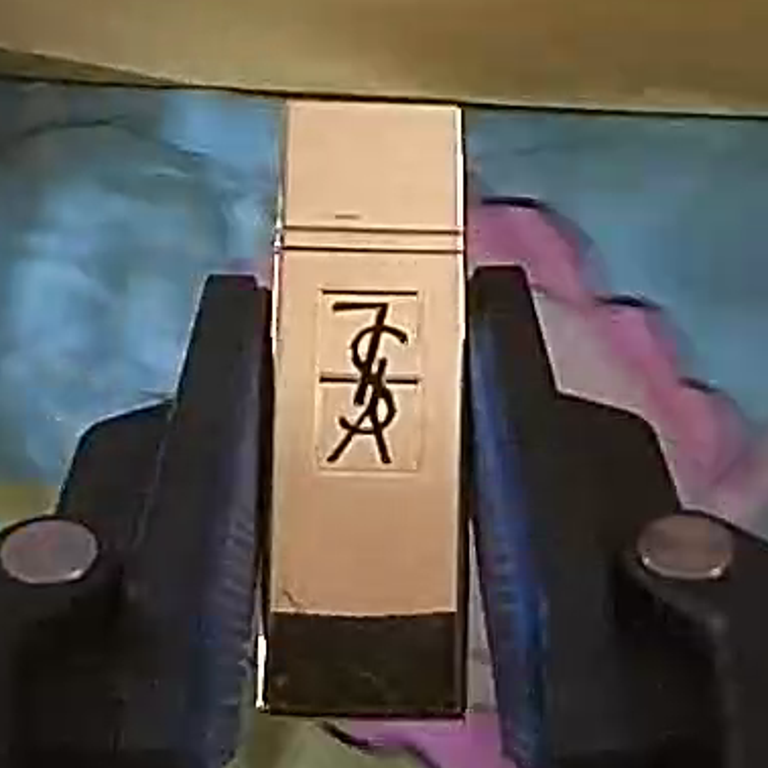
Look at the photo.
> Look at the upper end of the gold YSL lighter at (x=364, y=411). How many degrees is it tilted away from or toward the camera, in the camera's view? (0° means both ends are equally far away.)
10 degrees away.
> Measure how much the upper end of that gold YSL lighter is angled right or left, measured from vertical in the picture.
0 degrees.
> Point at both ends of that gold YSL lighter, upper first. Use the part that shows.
(x=363, y=102) and (x=365, y=718)
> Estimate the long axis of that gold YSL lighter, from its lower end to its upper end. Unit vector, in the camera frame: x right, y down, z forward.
(-0.01, -0.98, 0.19)
